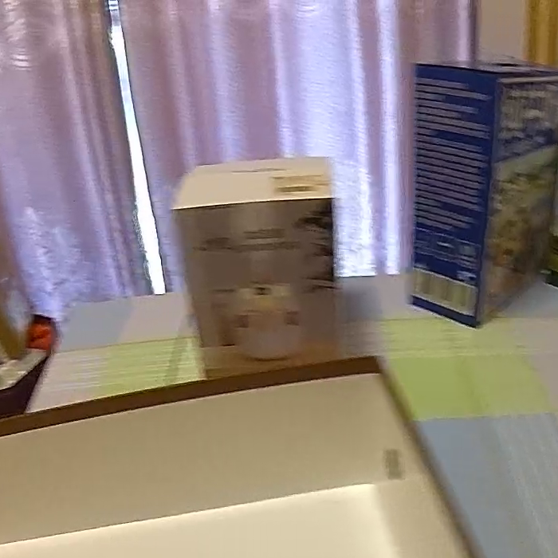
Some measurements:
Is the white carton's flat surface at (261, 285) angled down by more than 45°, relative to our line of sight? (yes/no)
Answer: No
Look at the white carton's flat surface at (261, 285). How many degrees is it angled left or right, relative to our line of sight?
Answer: Left by 3°
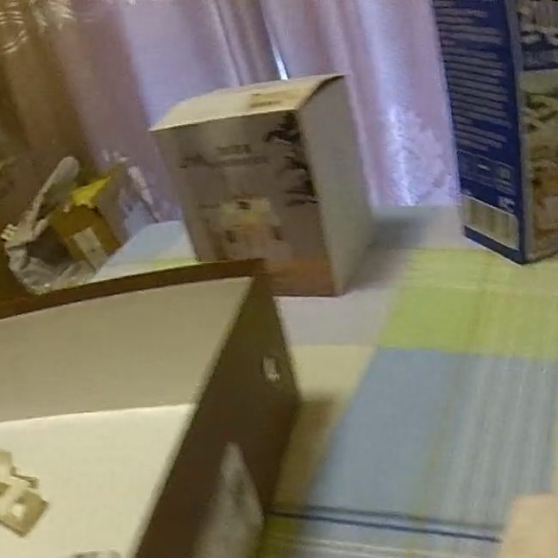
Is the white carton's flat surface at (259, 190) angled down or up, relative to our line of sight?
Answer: Down
